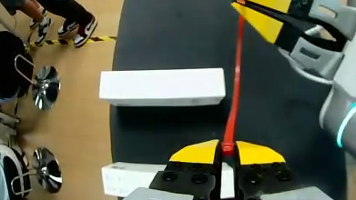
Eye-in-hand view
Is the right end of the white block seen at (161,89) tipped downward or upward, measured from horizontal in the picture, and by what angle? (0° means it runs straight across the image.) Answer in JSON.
{"direction": "up", "degrees": 1}
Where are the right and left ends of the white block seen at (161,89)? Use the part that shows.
(224,87) and (99,88)
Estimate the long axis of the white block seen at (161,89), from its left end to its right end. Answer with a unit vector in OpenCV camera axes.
[1.00, -0.03, -0.06]
